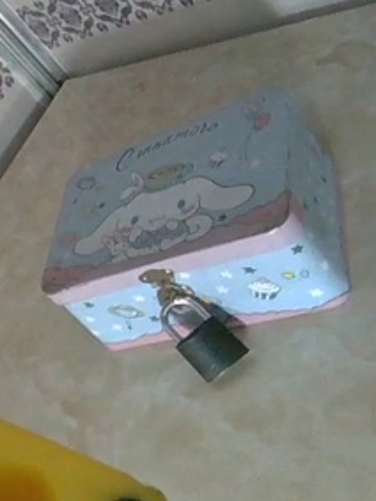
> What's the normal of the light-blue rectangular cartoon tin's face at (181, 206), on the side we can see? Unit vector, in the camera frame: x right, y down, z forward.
[-0.51, -0.58, -0.63]
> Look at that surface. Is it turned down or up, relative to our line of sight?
up
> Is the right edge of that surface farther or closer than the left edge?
closer
